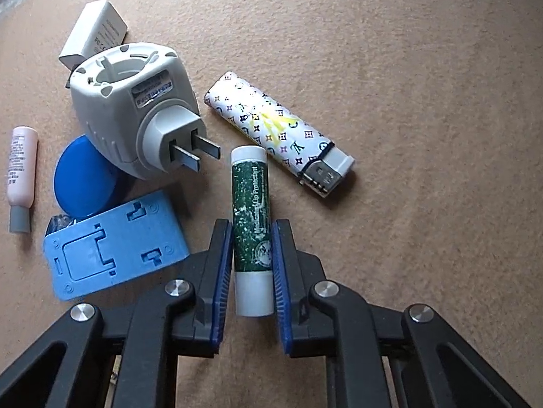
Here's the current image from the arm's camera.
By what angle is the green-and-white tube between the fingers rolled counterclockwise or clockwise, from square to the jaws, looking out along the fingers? counterclockwise by 1°
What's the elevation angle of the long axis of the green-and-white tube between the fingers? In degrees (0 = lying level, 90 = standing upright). 1°
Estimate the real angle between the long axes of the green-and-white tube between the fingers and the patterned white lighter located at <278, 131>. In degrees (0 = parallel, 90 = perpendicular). 46°
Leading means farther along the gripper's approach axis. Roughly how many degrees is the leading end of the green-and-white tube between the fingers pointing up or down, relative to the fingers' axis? up by 54°
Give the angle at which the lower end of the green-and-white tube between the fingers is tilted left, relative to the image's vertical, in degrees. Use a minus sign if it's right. -1
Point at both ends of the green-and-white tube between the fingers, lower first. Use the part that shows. <252, 316> and <250, 145>
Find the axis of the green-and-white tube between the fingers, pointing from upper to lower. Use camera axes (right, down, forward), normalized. [0.03, 0.98, -0.18]
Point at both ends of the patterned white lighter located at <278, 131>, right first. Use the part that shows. <341, 181> and <214, 82>
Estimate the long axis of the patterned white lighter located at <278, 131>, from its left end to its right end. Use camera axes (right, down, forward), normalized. [0.74, 0.65, -0.19]
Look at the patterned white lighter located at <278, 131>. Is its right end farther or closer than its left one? closer
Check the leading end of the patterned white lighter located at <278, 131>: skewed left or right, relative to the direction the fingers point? left
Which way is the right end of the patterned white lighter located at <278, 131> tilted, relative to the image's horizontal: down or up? down
